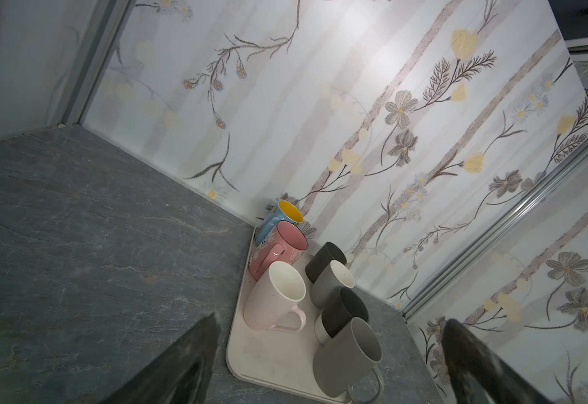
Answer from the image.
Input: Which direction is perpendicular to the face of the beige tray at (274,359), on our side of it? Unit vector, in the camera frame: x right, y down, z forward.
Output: [0.60, -0.72, -0.34]
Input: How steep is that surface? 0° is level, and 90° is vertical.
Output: 1 degree.
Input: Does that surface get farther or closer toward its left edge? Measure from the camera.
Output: Closer.
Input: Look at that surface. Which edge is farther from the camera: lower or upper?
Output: Upper.
